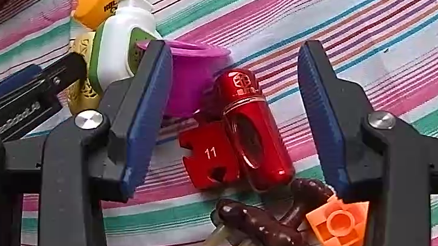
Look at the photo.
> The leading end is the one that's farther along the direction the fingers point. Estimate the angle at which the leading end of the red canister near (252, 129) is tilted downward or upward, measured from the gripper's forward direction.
30° up
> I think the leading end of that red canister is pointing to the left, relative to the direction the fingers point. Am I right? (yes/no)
yes
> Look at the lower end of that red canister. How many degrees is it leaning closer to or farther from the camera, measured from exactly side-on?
16° closer
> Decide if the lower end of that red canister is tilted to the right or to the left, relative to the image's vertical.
right
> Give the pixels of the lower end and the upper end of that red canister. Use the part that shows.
(275, 188) and (229, 69)
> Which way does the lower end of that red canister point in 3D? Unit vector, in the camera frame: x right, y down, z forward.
x=0.29, y=0.90, z=-0.31
